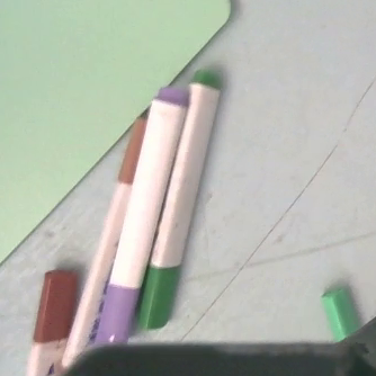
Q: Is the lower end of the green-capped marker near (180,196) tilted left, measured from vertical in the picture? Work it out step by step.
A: Ends: lower (150,328); upper (210,71)
Result: yes
